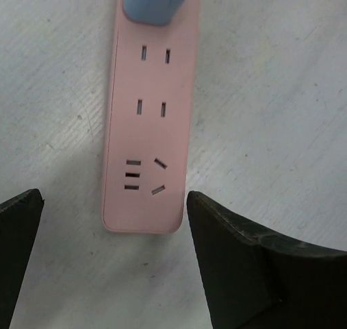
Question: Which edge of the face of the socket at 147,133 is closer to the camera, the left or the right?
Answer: the left edge

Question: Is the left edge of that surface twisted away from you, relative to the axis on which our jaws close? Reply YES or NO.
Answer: NO

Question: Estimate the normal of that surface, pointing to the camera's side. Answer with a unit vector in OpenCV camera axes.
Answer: (0.32, 0.01, -0.95)

